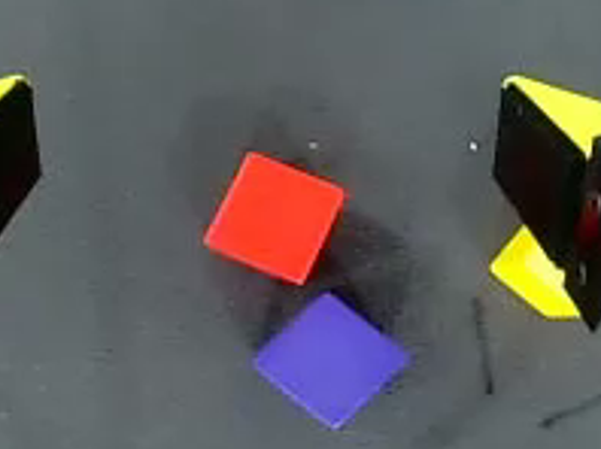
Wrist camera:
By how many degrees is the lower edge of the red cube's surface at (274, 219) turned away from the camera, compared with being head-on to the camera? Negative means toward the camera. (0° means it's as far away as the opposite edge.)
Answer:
-7
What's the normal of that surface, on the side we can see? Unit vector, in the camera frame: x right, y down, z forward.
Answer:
(0.03, -0.11, -0.99)
